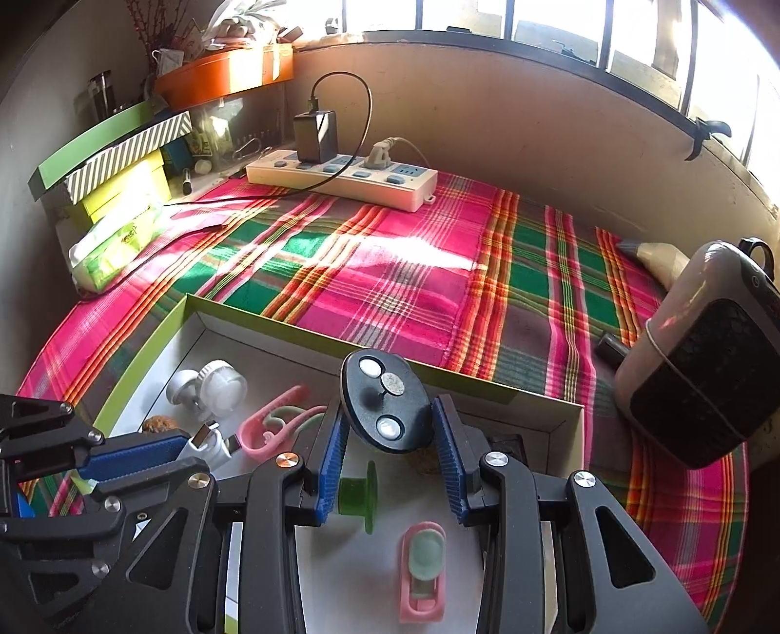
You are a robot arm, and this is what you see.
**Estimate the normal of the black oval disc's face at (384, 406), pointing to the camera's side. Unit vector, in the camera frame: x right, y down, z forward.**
[0.48, -0.63, -0.61]

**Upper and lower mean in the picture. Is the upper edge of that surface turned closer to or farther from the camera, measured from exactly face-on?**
farther

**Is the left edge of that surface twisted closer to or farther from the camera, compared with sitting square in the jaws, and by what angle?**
28° closer

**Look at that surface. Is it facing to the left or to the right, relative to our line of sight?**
right

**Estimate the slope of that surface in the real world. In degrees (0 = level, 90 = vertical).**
27°

